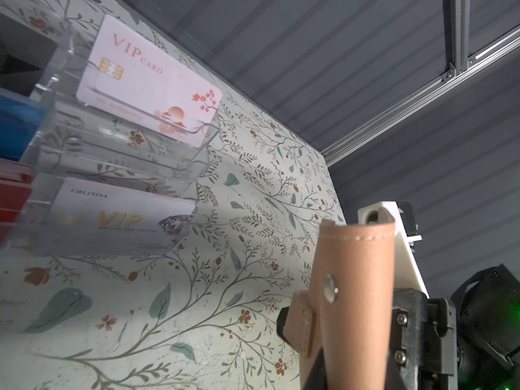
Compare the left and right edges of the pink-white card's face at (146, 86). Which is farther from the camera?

Right.

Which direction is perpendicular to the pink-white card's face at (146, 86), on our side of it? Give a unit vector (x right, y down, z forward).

x=0.60, y=0.43, z=-0.68

